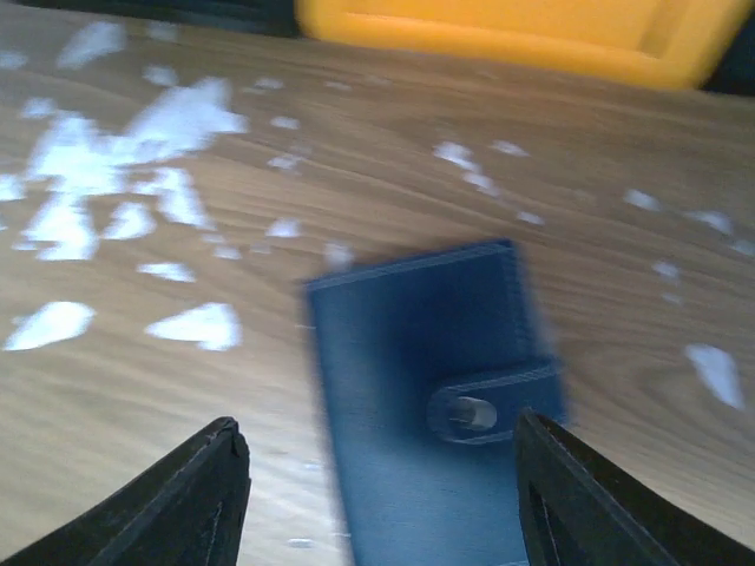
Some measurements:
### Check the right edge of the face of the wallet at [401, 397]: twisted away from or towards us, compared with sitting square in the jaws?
Towards.

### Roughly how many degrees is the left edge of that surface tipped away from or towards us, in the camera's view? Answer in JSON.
{"direction": "away", "degrees": 7}

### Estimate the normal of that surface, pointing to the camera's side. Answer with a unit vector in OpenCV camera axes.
x=-0.16, y=-0.04, z=-0.99

